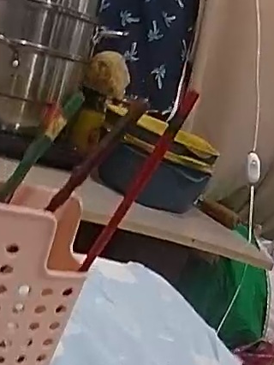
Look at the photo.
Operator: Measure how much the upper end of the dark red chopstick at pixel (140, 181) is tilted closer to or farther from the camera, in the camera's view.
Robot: Farther by 2°
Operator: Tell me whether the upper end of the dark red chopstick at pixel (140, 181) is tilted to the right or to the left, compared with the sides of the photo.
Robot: Right
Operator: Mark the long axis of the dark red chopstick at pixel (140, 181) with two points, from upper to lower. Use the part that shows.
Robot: (195, 90) and (81, 272)
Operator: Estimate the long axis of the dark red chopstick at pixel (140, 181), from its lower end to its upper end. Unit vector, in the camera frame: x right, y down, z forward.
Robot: (0.55, -0.83, 0.03)
